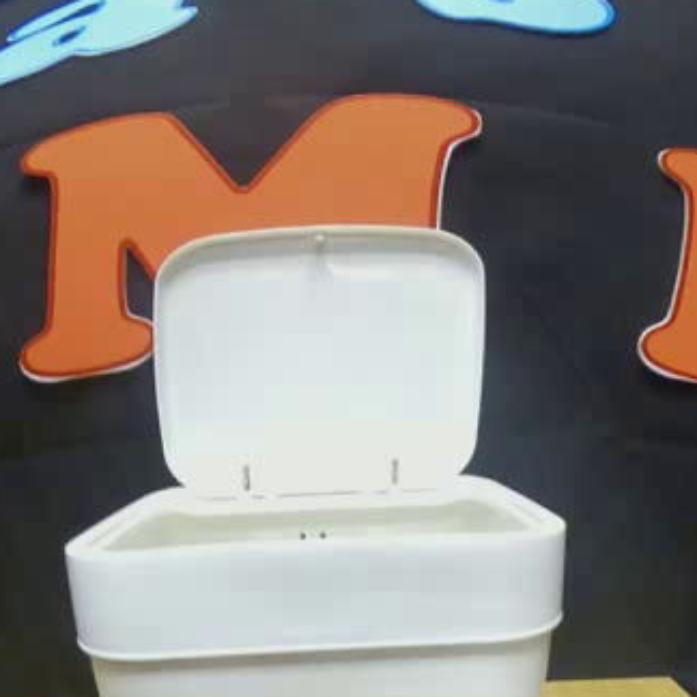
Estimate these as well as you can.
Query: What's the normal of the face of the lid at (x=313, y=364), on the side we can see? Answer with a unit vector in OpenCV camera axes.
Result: x=0.02, y=-0.05, z=-1.00
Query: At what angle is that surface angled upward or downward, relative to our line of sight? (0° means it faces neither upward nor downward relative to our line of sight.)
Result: 1° up
